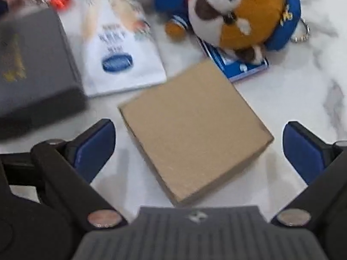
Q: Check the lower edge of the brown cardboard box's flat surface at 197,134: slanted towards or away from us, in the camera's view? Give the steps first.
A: Normal (right, down, forward): (-0.01, -0.33, -0.94)
Result: towards
